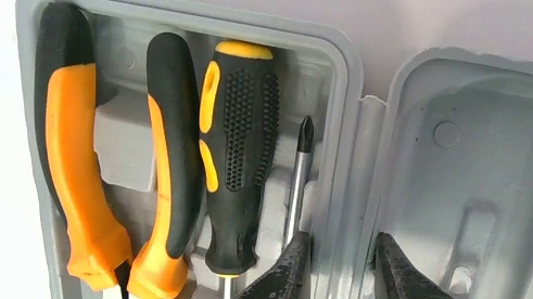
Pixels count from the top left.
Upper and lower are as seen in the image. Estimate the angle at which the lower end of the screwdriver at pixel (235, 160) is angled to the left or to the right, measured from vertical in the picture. 2 degrees left
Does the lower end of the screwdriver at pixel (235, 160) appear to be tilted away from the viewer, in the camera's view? yep
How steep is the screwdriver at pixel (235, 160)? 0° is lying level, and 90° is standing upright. 3 degrees
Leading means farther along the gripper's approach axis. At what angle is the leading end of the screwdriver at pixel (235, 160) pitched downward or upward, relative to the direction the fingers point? 64 degrees up
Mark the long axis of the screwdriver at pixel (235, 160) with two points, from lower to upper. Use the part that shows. (232, 276) and (239, 41)
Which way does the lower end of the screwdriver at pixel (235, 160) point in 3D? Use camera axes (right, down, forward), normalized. x=-0.06, y=0.93, z=0.35
